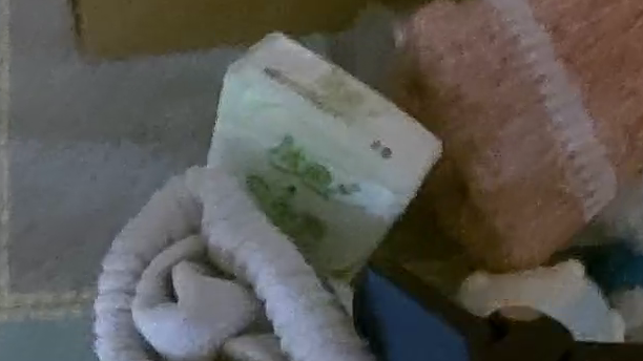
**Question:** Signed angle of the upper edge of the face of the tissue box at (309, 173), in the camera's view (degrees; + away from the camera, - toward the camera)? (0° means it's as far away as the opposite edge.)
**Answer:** -36

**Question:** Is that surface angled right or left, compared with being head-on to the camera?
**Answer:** Left

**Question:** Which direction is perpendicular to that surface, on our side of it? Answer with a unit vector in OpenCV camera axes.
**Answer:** x=-0.40, y=0.54, z=-0.74

